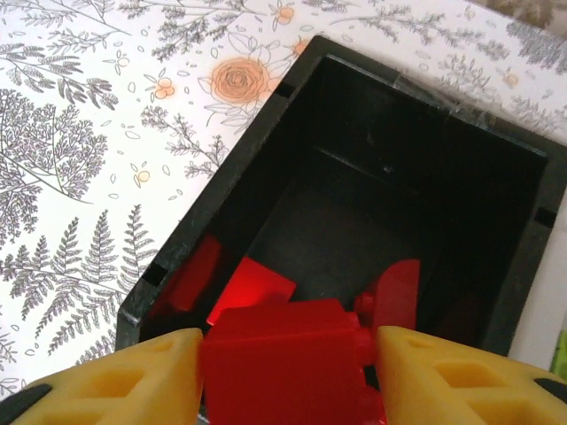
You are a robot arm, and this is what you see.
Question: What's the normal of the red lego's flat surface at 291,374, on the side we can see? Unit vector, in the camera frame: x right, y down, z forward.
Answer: x=0.03, y=-0.04, z=-1.00

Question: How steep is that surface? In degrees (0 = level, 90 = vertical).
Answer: 18°.

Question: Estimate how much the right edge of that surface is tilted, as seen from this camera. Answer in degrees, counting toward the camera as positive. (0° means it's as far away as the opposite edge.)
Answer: -3

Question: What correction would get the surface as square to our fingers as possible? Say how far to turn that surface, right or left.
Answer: Turn it left by 2°.

